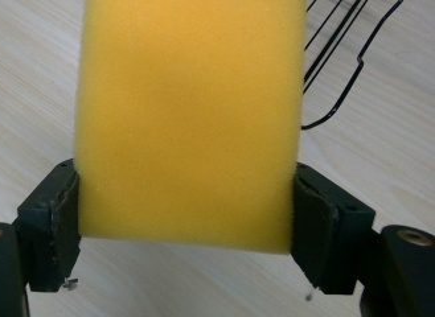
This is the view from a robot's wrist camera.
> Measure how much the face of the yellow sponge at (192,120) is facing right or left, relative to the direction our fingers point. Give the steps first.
Normal (right, down, forward): [0.16, 0.05, -0.99]
Fingers: [-0.21, -0.31, 0.93]
Result: 4 degrees left
